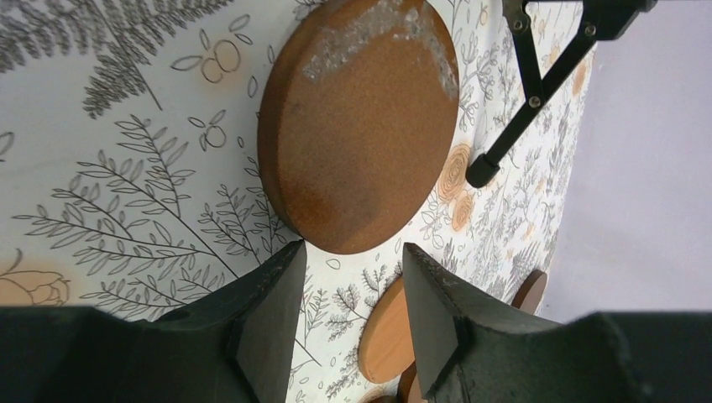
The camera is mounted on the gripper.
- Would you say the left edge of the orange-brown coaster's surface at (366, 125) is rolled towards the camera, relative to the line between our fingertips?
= Yes
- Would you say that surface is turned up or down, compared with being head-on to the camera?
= Down
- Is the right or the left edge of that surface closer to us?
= The left edge
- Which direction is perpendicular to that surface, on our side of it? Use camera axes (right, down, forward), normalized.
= x=0.69, y=0.34, z=-0.64
